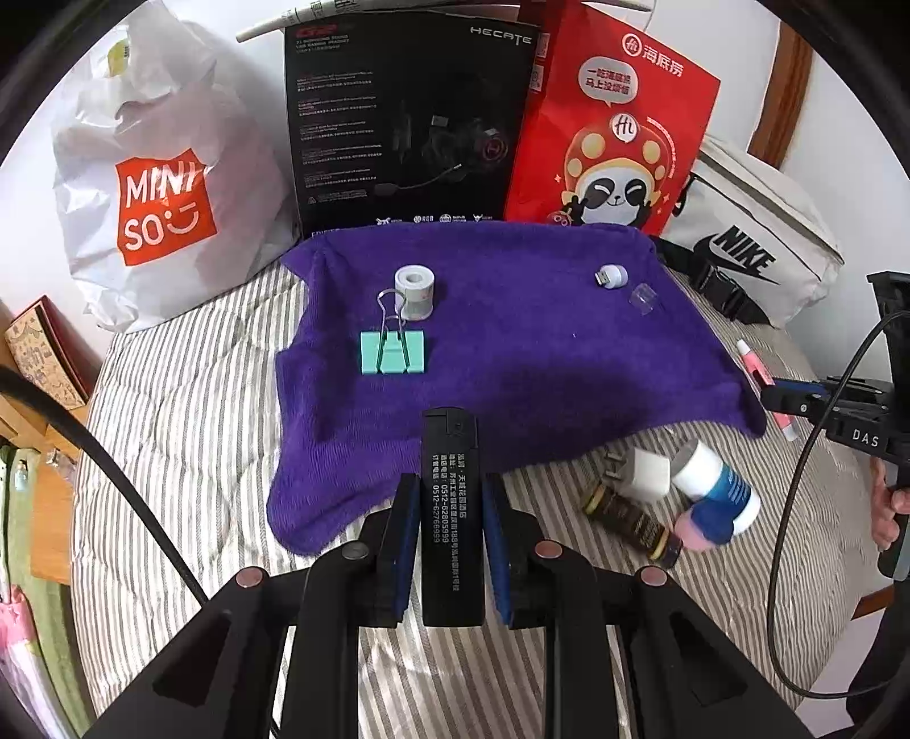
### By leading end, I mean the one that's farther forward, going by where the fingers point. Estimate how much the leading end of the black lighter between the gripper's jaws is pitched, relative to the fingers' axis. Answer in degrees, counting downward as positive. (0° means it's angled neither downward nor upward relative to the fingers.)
-49

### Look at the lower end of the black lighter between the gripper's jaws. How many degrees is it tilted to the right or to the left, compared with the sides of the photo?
0°

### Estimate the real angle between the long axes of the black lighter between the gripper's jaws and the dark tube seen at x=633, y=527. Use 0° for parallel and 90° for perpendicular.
51°

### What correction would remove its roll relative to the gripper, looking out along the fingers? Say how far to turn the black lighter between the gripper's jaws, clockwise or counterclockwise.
turn it 1° counterclockwise

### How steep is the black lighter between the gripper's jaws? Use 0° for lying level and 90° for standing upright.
7°

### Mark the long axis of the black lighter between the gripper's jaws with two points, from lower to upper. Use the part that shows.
x=450, y=627 and x=451, y=408

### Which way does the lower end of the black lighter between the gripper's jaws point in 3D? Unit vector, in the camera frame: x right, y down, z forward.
x=0.00, y=0.87, z=-0.50

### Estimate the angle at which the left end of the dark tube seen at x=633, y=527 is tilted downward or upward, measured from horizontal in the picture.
36° upward

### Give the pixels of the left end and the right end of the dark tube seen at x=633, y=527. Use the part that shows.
x=588, y=494 and x=677, y=559

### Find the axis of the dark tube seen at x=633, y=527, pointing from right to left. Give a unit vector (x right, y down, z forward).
x=-0.78, y=-0.54, z=0.31

